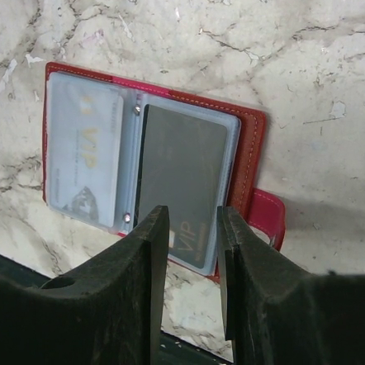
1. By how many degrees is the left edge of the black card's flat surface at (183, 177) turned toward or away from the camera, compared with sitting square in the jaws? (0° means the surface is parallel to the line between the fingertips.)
away from the camera by 30 degrees
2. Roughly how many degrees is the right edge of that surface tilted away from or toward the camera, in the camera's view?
toward the camera by 34 degrees
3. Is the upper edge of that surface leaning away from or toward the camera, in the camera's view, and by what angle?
toward the camera by 17 degrees
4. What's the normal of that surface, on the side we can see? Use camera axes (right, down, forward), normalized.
(-0.55, 0.25, -0.80)
